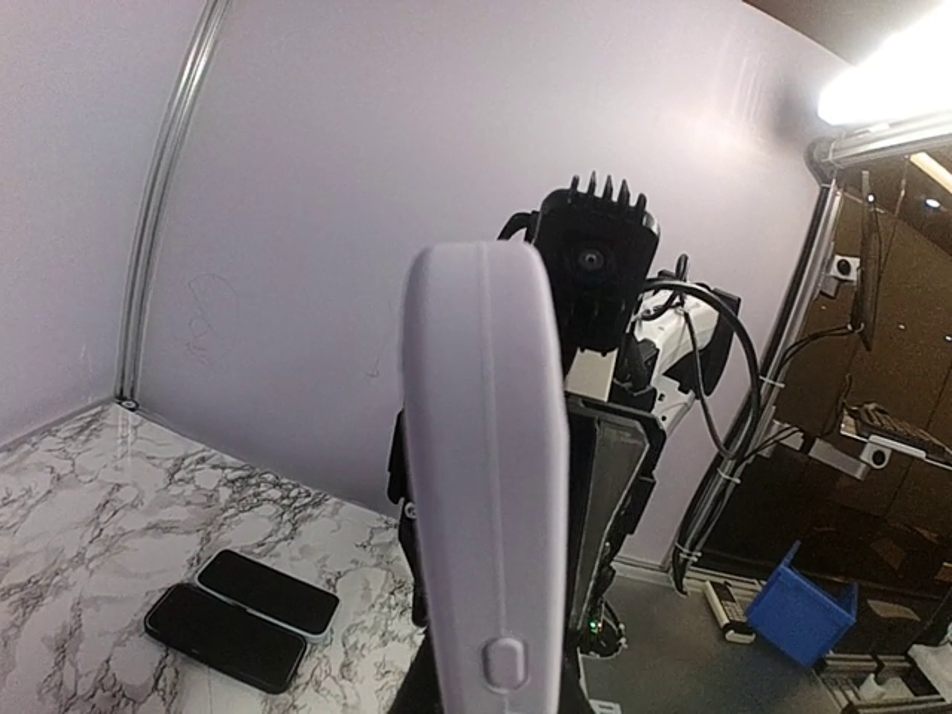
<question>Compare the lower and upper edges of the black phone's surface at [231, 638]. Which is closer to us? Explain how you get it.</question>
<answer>Normal (right, down, forward): x=0.31, y=-0.92, z=-0.23
Result: lower</answer>
